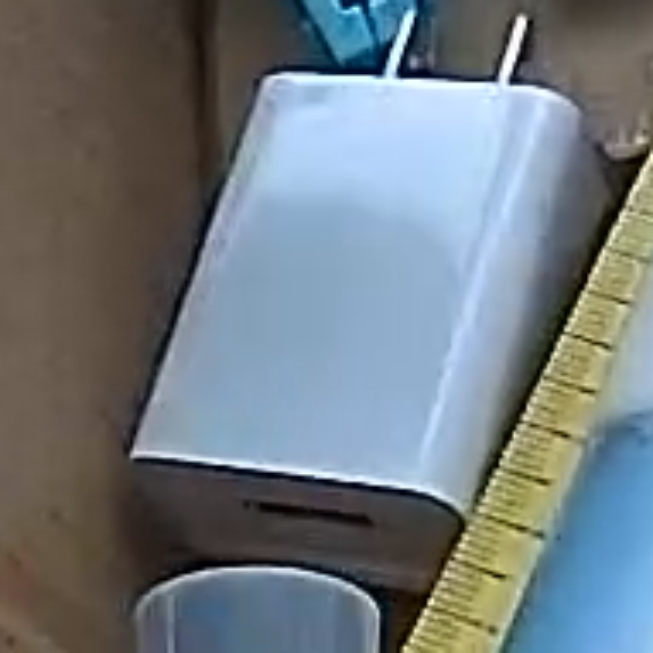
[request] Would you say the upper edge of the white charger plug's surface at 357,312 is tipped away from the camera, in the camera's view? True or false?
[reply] True.
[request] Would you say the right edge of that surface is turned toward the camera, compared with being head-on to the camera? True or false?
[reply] True.
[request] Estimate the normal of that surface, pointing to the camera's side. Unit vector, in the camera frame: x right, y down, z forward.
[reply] x=-0.30, y=-0.53, z=-0.79
